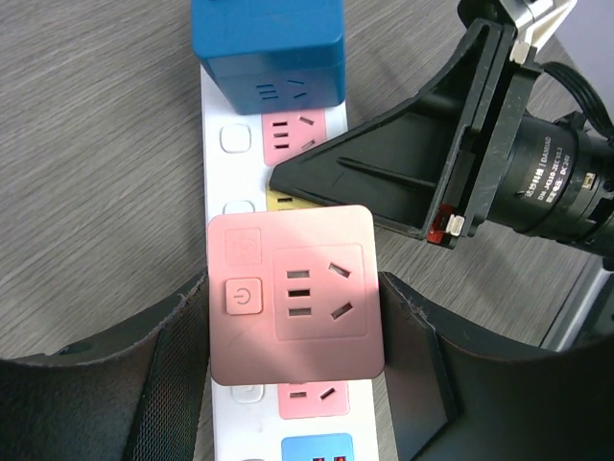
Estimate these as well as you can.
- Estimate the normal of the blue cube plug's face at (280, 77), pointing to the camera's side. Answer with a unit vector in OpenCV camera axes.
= x=0.08, y=0.98, z=-0.16
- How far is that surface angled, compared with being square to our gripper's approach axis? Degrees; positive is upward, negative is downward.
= -31
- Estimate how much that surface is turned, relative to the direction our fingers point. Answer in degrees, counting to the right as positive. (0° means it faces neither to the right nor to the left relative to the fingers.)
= 5
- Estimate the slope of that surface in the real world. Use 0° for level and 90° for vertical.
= 90 degrees.
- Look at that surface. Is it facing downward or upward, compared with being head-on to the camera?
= Downward.
